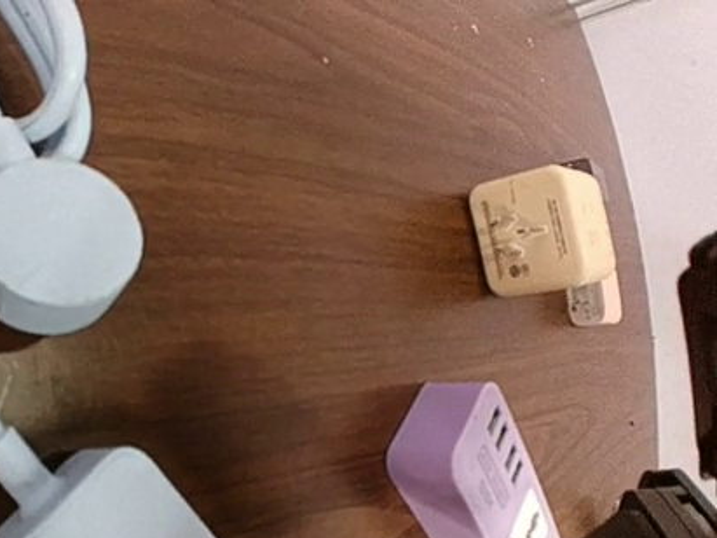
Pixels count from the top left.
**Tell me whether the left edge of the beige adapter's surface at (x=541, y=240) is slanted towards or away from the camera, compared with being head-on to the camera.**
Away.

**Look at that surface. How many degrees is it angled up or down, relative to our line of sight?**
Down by 3°.

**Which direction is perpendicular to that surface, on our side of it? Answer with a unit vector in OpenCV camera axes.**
x=-0.62, y=0.11, z=-0.78

